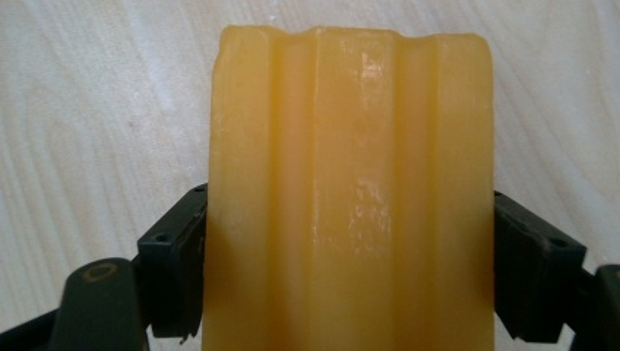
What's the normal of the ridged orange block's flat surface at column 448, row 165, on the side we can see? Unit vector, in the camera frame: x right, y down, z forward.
[0.01, -0.05, -1.00]
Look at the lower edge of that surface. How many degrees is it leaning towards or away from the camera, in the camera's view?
towards by 5°
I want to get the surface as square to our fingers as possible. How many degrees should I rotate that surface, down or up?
turn it down by 21°
